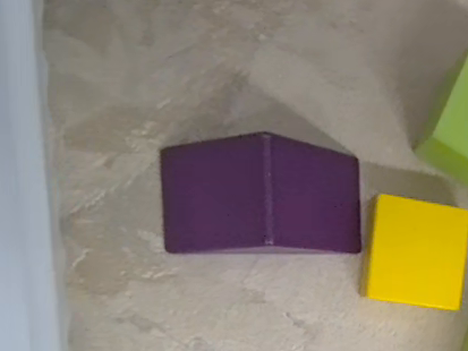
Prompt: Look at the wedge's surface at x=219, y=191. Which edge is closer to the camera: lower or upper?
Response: lower

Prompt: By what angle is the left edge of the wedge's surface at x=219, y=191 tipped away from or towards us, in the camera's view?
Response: away by 41°

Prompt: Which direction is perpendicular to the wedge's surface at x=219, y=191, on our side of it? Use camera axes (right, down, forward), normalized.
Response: x=-0.64, y=-0.13, z=-0.76

